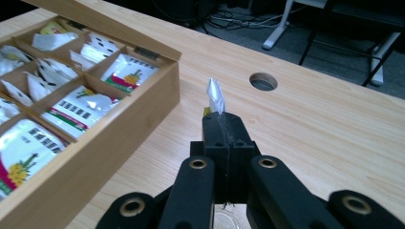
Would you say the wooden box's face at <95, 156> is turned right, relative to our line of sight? Yes.
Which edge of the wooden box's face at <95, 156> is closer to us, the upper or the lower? Upper.
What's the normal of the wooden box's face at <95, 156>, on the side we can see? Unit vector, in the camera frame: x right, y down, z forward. [0.87, 0.39, -0.30]
